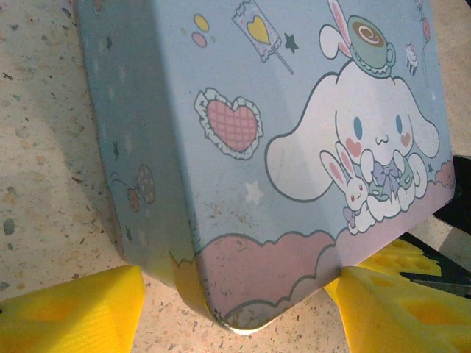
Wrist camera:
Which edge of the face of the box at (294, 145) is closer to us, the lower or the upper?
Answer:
The lower edge
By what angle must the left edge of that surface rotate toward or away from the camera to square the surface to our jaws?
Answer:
Turn it 37 degrees away from the camera
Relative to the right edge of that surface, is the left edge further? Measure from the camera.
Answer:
No
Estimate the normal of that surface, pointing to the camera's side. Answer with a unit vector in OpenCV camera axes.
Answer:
x=0.58, y=-0.08, z=-0.81
